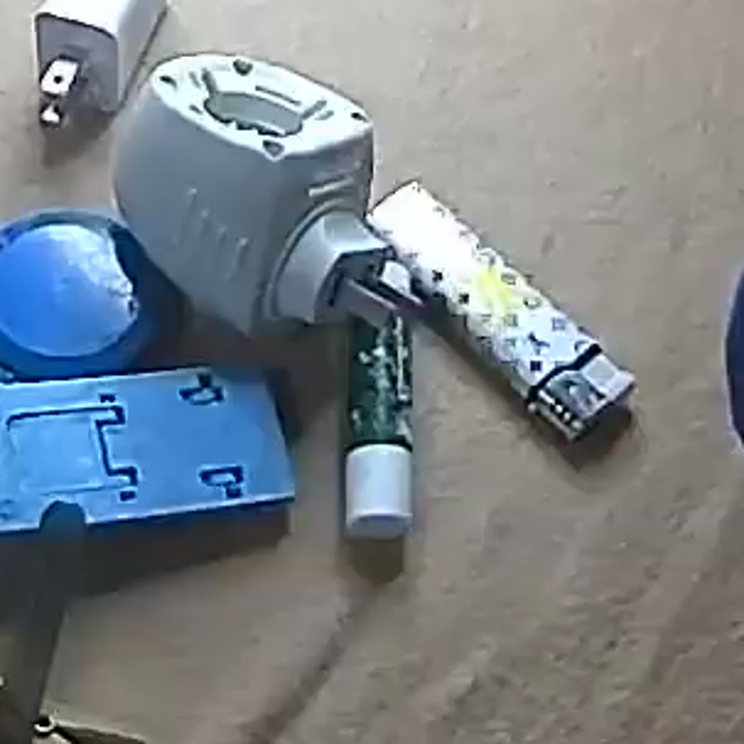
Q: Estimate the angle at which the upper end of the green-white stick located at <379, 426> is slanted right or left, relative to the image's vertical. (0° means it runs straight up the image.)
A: 1 degree right.
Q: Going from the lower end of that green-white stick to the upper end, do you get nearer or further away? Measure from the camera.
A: Further away.
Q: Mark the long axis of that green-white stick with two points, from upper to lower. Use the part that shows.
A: <382, 310> and <376, 541>
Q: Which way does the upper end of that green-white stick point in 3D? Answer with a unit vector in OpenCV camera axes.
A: x=0.01, y=-0.88, z=0.47
